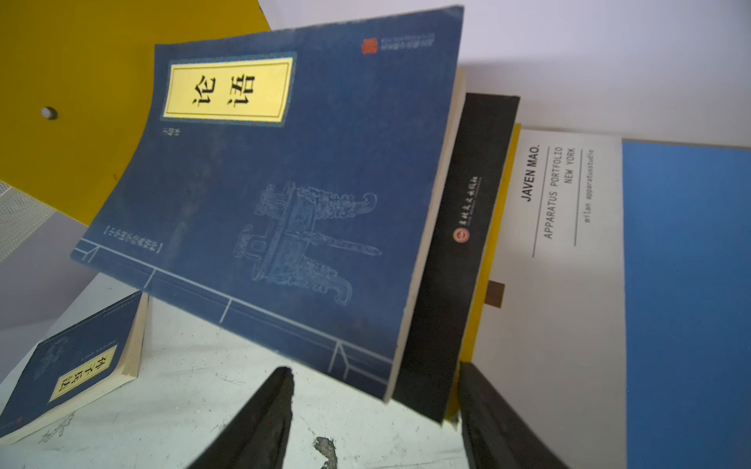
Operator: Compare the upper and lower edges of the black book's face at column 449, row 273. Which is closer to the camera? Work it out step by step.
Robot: Normal (right, down, forward): (-0.23, -0.43, -0.87)
Result: Lower.
